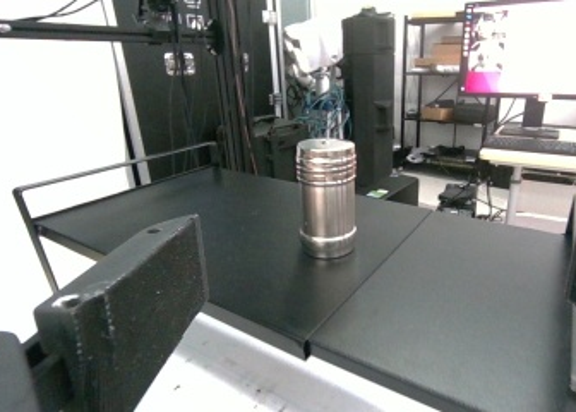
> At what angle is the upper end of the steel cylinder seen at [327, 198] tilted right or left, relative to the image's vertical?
Left by 2°
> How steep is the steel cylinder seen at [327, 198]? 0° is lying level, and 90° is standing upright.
89°
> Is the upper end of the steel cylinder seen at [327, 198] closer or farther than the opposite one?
Closer
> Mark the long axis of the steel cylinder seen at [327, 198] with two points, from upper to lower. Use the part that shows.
[325, 139] and [330, 257]
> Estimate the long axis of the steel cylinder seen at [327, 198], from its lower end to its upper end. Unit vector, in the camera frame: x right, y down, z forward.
[-0.08, -0.93, -0.35]
